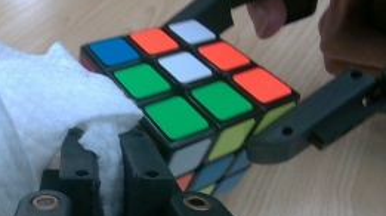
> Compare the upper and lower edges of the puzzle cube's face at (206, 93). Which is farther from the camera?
upper
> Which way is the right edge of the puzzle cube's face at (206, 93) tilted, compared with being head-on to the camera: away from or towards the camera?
away
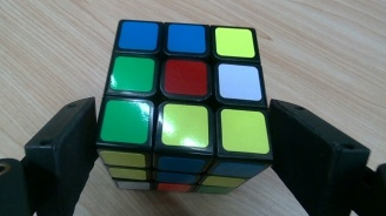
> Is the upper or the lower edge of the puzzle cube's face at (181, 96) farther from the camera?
upper
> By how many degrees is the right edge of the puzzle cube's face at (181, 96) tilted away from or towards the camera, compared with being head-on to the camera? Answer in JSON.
{"direction": "away", "degrees": 7}
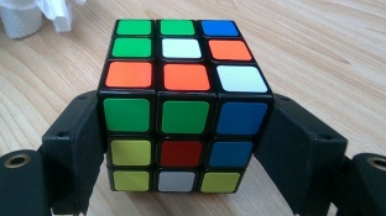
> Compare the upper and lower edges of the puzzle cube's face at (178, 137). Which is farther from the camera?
lower
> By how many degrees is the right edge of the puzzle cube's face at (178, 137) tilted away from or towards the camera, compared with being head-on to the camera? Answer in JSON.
{"direction": "away", "degrees": 5}
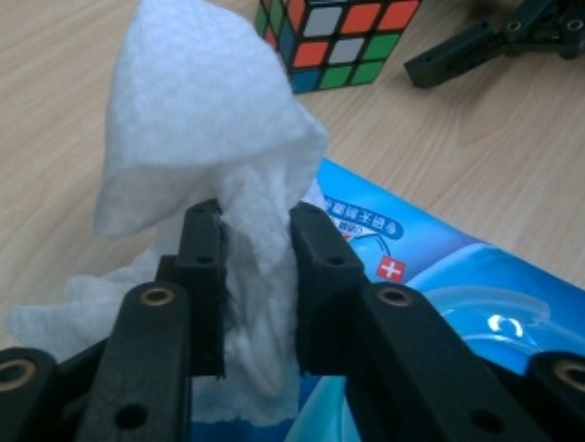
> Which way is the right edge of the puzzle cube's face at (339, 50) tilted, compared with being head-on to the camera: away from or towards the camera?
away
